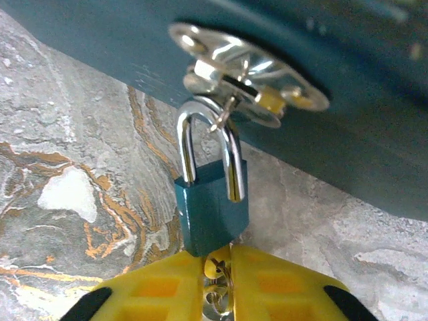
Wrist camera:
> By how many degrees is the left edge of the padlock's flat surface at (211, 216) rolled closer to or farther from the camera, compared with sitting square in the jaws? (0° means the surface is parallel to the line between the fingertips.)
closer to the camera by 35°
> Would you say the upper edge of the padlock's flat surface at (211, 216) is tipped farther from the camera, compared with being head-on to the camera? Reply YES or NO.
NO
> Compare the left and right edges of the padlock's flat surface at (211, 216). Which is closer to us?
the left edge
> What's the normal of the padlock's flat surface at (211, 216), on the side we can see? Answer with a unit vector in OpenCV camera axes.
x=0.57, y=0.15, z=-0.81
